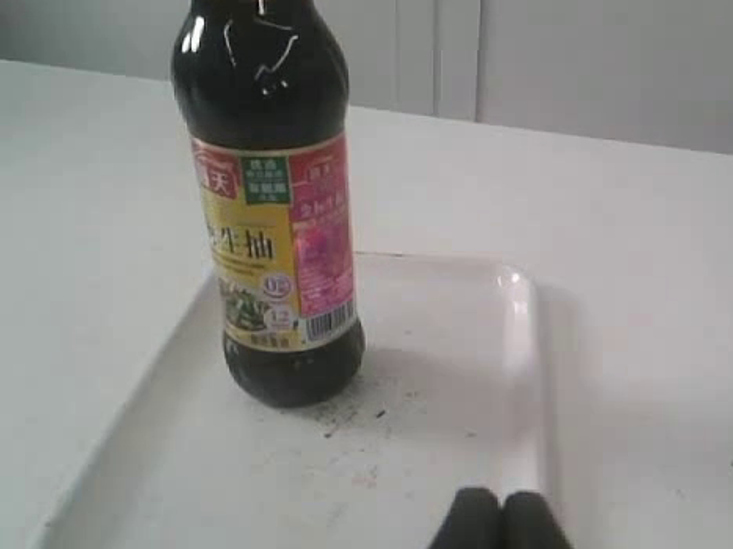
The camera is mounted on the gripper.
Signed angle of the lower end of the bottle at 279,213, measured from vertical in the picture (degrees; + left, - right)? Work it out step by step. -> Ends: lower 305,405; upper 251,0
Result: -8
